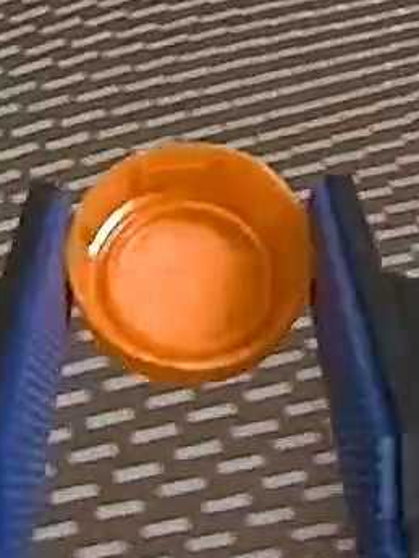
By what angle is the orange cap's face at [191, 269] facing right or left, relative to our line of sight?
1° left
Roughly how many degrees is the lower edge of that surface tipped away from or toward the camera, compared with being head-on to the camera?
5° toward the camera
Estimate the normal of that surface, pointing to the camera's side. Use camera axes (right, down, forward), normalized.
x=0.01, y=-0.08, z=-1.00
